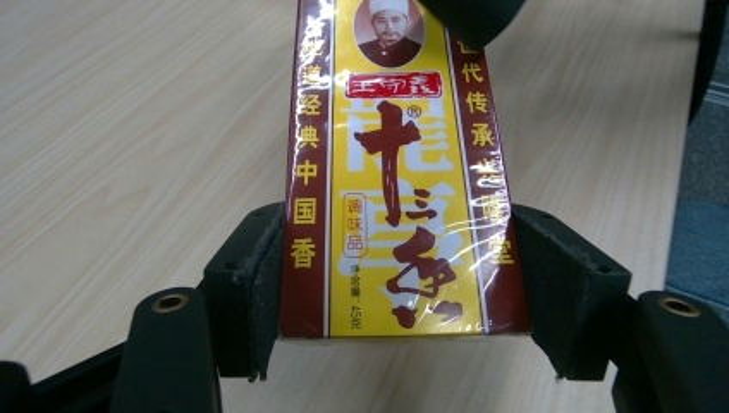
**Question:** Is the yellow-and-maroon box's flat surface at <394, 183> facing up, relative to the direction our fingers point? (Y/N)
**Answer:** Y

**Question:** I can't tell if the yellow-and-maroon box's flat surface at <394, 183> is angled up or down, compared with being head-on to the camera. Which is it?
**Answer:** Up.

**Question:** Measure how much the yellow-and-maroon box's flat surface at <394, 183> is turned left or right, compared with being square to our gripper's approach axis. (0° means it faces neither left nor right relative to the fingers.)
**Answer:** Right by 2°.

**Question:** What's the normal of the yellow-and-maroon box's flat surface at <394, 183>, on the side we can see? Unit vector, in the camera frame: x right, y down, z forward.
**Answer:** x=0.02, y=-0.33, z=-0.94

